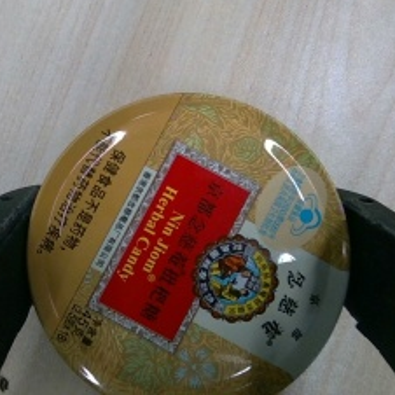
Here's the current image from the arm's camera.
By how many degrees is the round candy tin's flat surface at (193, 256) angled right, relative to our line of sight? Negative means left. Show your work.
Normal (right, down, forward): (0.10, 0.00, -1.00)
Result: 5

